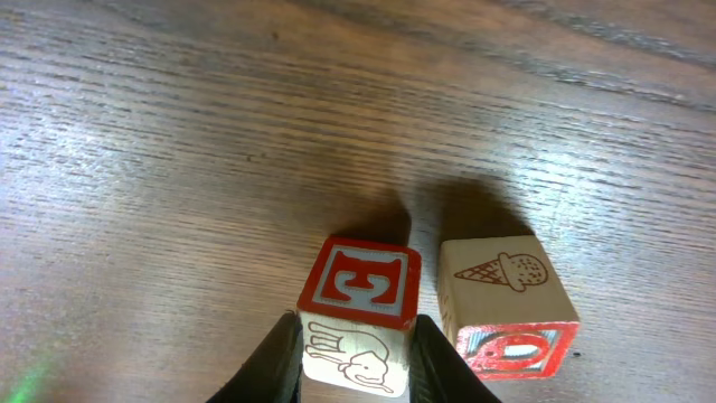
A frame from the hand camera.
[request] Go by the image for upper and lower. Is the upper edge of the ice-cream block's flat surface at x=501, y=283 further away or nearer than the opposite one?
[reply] Further away
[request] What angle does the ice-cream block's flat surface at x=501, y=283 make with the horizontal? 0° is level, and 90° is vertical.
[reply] 88°
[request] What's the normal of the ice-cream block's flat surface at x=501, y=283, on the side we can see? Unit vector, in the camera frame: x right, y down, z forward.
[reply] (-0.11, -0.76, -0.65)
